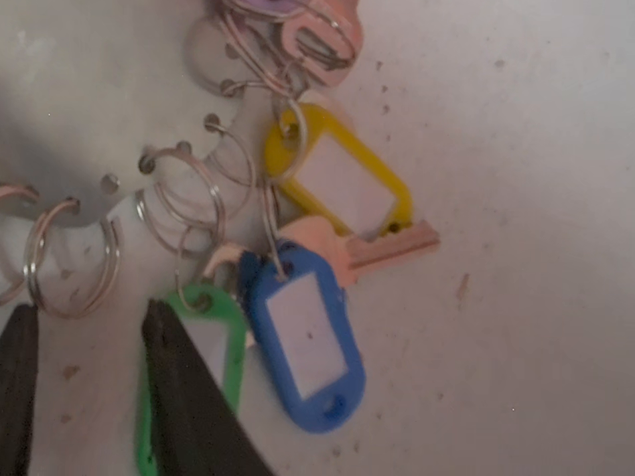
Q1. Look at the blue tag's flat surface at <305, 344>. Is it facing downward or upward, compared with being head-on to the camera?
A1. Down.

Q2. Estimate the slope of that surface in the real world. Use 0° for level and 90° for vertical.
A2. 3°.

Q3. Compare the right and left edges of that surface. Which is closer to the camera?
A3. Left.

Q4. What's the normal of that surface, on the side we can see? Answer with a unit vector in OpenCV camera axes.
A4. (0.60, 0.27, -0.75)

